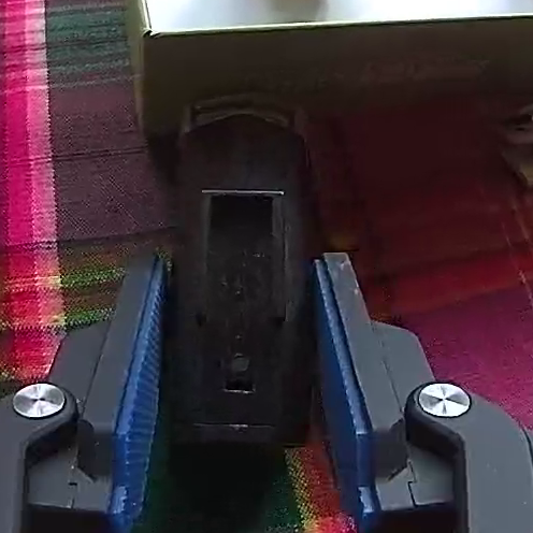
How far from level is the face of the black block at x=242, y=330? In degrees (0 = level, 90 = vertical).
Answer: 11 degrees
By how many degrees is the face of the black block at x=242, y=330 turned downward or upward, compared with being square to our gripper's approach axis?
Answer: upward by 40 degrees
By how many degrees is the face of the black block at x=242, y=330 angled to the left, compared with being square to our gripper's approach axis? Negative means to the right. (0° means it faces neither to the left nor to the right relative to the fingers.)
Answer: 1
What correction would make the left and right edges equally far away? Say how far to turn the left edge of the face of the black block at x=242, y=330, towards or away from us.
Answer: turn it away from us by 1 degree
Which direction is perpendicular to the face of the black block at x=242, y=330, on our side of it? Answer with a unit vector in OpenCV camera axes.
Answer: [0.05, -0.19, -0.98]
